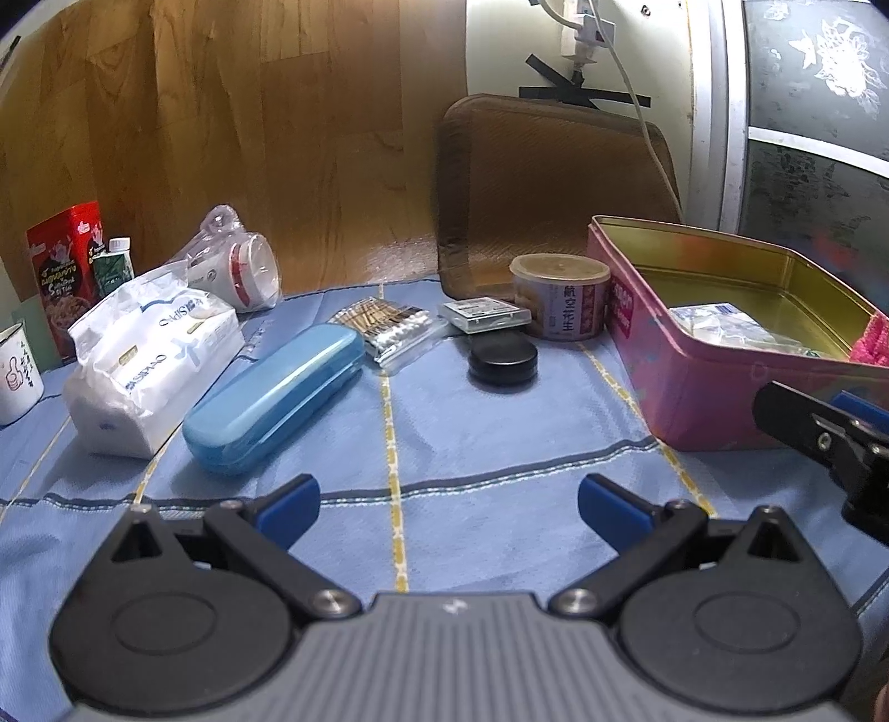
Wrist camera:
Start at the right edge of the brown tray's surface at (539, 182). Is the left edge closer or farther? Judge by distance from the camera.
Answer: Closer.
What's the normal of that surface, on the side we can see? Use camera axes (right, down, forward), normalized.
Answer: [0.08, 0.34, -0.94]
